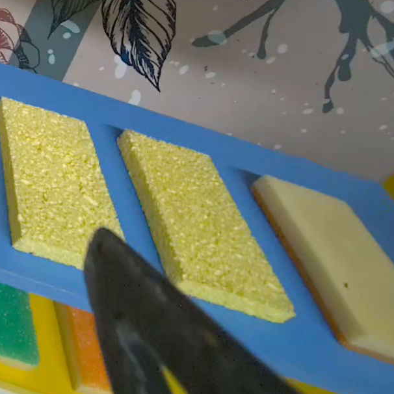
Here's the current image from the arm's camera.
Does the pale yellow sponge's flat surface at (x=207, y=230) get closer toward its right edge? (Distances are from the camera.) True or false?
False.
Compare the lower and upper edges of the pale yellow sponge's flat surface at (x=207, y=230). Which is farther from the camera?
Upper.
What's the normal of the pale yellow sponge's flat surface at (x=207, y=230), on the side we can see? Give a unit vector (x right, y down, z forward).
(0.59, -0.60, -0.54)
